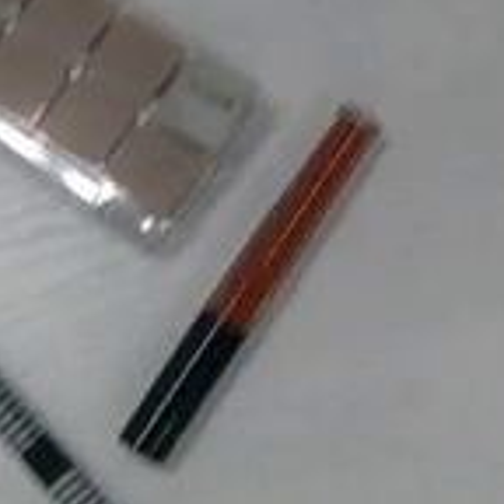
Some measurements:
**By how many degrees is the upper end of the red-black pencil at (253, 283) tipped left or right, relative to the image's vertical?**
Right by 35°.

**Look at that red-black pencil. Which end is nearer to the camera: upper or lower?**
The lower end.

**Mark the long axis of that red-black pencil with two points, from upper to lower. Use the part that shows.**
(368, 116) and (136, 453)

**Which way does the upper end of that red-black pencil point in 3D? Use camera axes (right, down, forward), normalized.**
(0.56, -0.80, 0.21)

